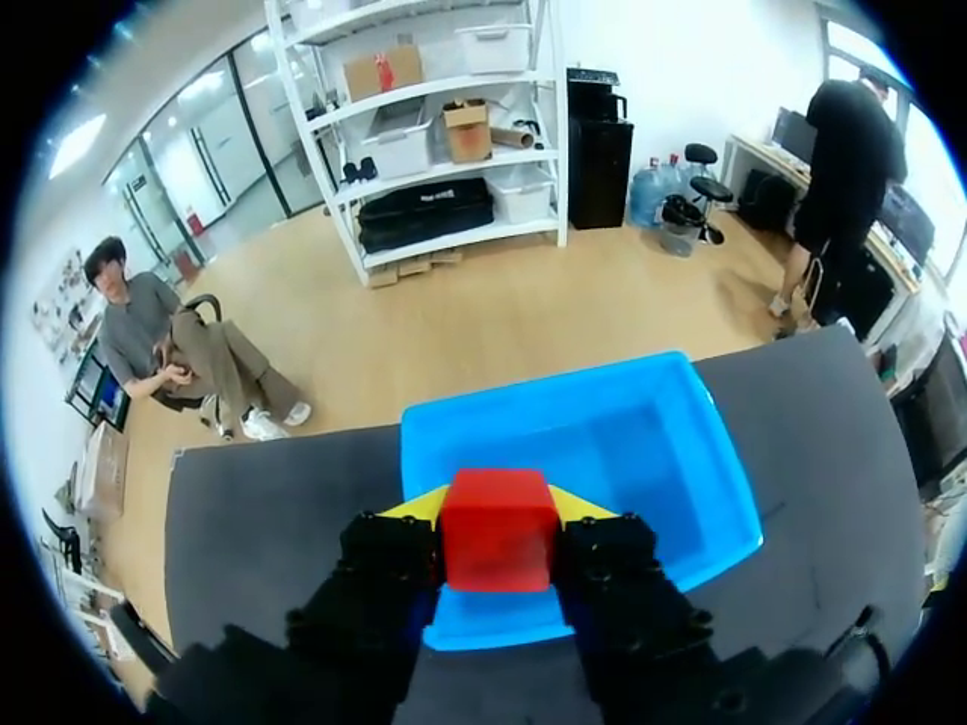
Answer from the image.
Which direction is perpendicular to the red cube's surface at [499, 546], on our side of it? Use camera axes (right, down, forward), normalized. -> [-0.03, -0.06, -1.00]
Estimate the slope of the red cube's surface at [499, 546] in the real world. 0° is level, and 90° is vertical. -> 34 degrees
